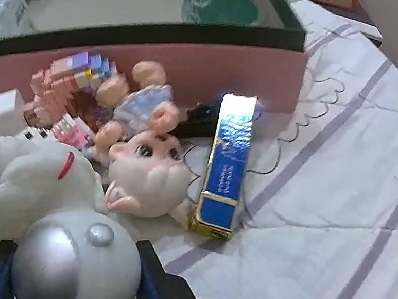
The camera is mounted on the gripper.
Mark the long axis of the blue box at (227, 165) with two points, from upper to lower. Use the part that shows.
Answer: (241, 94) and (208, 236)
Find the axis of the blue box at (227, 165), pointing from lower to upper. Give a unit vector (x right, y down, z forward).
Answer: (0.25, -0.87, 0.42)
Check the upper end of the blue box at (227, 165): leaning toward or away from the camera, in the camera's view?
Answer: Away from the camera
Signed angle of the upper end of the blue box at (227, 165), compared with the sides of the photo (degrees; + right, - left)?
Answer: 13
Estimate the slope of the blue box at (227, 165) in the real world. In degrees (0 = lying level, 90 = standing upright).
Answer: 15°
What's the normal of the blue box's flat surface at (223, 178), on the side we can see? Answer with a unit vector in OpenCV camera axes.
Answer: (0.08, -0.42, -0.90)
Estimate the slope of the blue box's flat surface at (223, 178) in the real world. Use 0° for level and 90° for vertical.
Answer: 15°
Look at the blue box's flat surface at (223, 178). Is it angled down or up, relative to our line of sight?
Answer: Up
